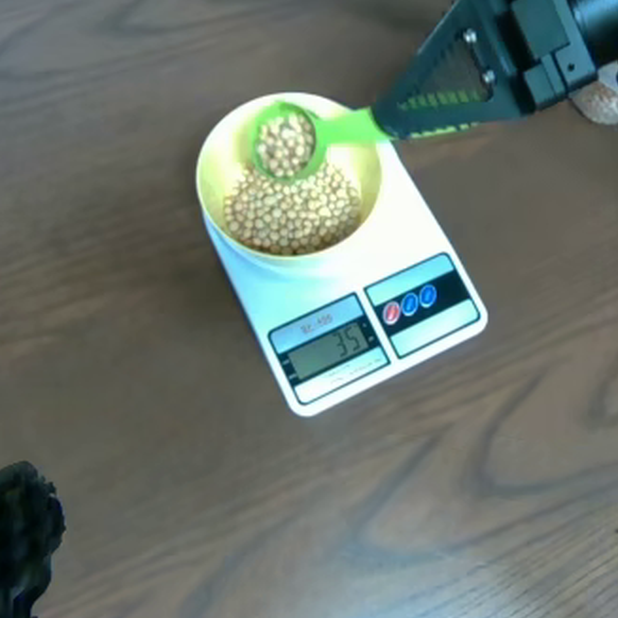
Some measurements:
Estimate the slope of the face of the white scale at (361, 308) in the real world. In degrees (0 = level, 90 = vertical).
6°
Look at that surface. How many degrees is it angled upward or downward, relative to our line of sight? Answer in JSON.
{"direction": "up", "degrees": 14}
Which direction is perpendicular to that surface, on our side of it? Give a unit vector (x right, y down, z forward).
[0.04, -0.24, -0.97]
